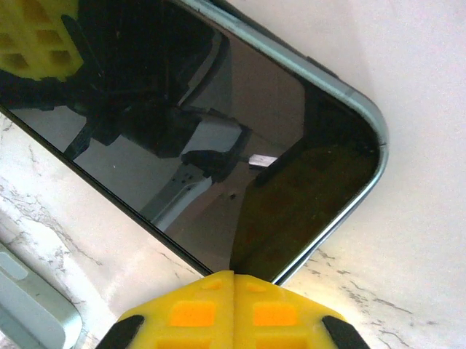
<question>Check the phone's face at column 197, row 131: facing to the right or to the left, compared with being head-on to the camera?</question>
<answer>to the left</answer>
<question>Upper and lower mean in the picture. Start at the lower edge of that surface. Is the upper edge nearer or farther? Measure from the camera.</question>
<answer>nearer</answer>
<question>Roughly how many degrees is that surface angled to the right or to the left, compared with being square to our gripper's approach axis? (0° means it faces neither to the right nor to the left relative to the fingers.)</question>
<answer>23 deg to the left</answer>
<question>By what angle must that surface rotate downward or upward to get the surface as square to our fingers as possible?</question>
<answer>turn it 3 deg downward</answer>
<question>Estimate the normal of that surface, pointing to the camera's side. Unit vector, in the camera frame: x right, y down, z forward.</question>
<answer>x=-0.39, y=0.33, z=-0.86</answer>
